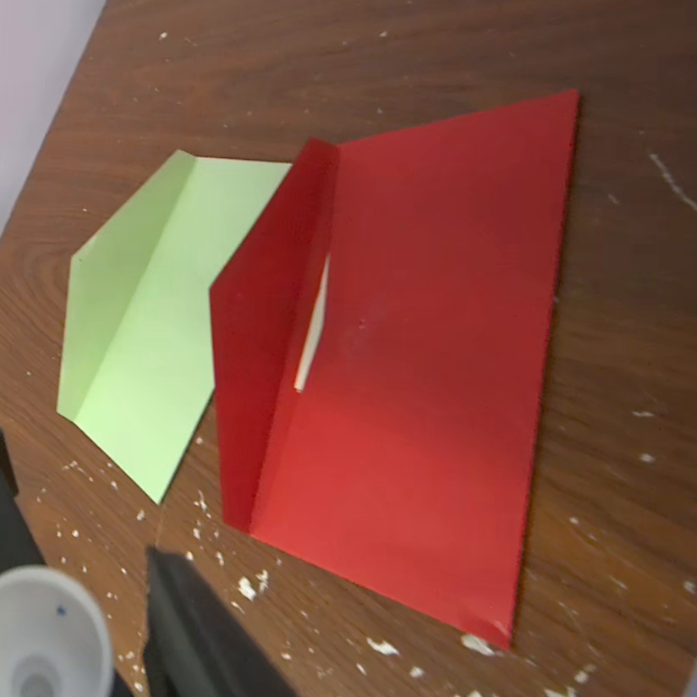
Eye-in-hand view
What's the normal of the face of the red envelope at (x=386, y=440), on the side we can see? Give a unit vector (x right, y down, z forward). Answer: [-0.49, -0.32, -0.81]
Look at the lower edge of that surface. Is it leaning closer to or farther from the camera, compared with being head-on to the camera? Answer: Closer
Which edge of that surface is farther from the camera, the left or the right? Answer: Left
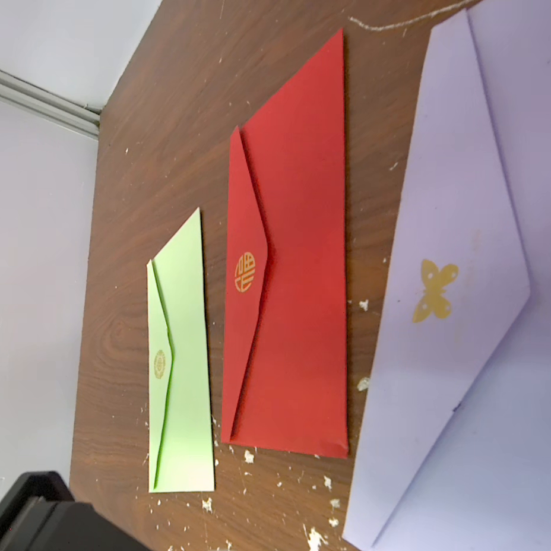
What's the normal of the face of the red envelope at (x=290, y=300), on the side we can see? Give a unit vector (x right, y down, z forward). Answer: [-0.74, -0.24, -0.63]
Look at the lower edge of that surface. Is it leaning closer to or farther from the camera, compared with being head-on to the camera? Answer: Closer
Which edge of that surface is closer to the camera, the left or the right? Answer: Right
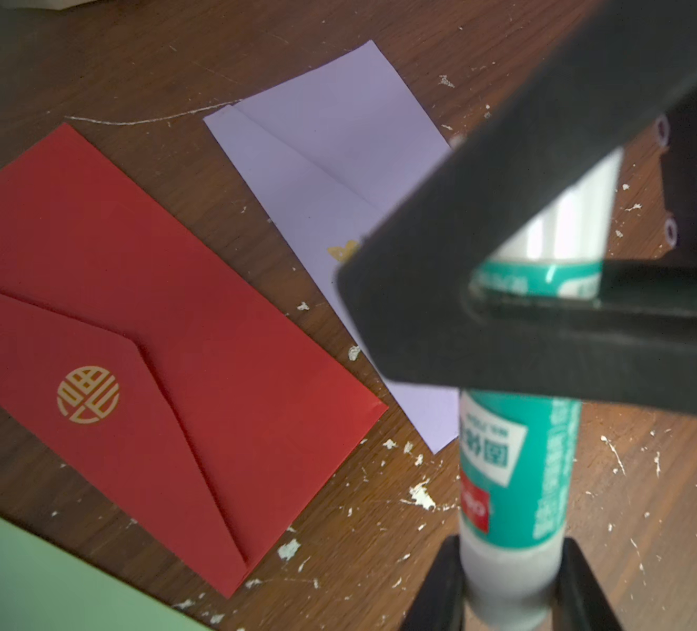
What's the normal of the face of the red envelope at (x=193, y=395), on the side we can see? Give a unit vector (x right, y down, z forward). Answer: [-0.20, -0.22, -0.96]
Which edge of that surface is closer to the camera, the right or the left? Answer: Right
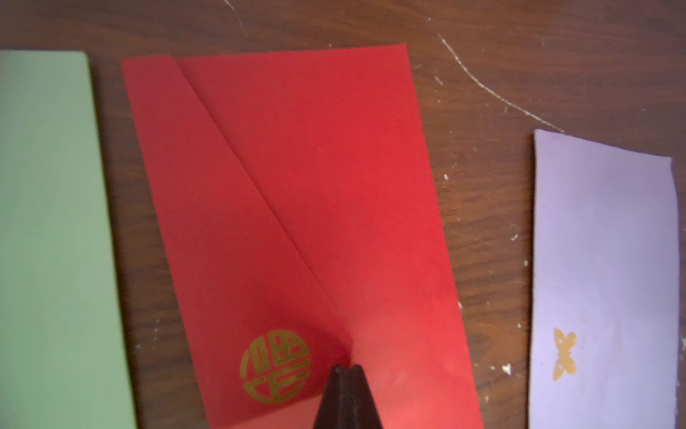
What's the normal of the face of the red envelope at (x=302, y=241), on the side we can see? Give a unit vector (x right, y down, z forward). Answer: [0.24, -0.12, -0.96]
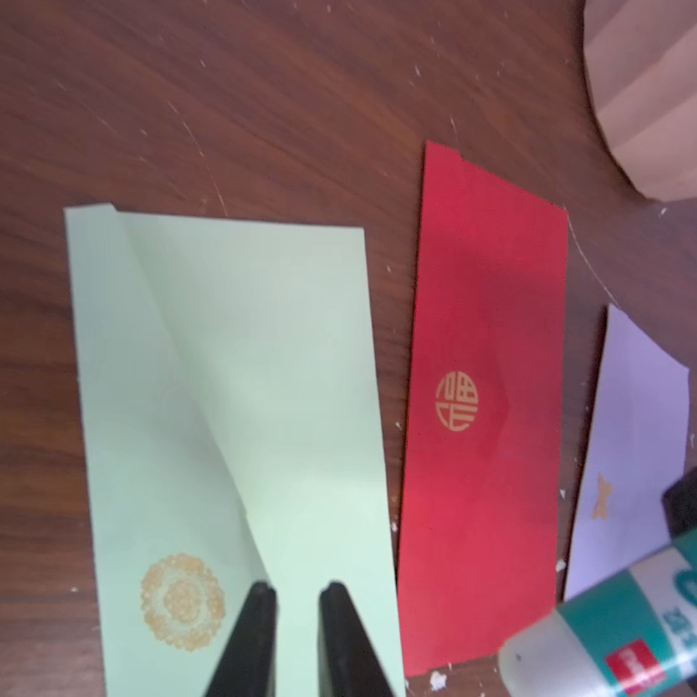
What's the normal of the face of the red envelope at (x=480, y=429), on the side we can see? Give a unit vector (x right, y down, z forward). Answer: [0.58, -0.02, -0.81]
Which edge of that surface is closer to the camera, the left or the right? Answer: Left
